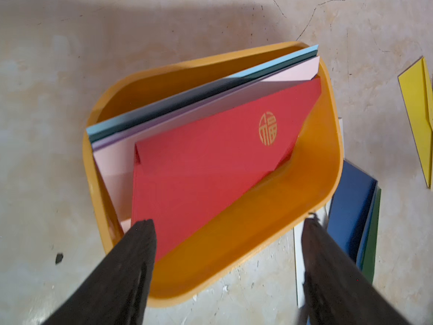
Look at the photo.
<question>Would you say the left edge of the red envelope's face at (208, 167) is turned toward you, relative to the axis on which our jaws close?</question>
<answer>Yes</answer>
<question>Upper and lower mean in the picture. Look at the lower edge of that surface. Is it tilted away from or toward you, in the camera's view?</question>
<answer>Away from me</answer>
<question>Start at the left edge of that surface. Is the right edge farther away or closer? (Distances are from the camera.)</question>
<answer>Farther away</answer>
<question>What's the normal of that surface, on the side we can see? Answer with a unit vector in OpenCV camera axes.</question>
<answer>x=0.56, y=0.44, z=-0.70</answer>
